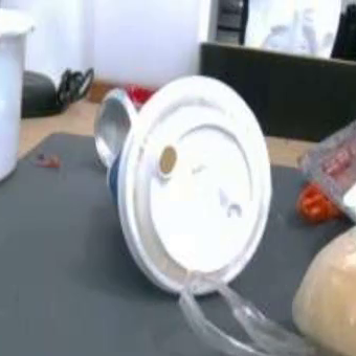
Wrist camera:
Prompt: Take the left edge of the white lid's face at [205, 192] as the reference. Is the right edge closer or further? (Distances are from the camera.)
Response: further

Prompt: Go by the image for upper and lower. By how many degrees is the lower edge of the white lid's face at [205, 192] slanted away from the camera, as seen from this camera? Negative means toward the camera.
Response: -2

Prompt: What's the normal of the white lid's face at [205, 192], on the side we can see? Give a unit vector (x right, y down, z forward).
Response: x=0.34, y=-0.05, z=-0.94

